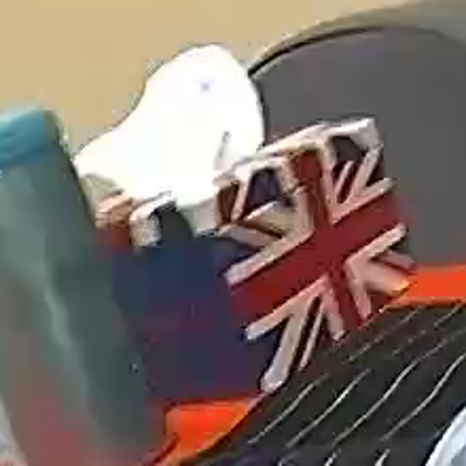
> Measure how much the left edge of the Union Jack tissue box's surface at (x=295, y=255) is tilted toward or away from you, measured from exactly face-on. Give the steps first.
Normal (right, down, forward): x=0.83, y=-0.16, z=-0.54
Result: 60° toward me
